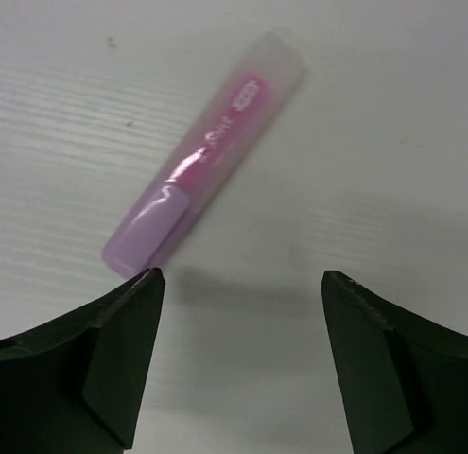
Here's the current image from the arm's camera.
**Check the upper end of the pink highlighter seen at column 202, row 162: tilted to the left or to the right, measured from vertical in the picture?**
To the right.

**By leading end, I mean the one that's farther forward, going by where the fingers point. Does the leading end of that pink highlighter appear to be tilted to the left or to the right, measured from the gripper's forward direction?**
To the right.

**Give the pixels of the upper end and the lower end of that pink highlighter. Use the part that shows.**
column 289, row 46 and column 119, row 274

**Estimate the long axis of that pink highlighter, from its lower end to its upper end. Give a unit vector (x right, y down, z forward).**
[0.60, -0.79, -0.09]

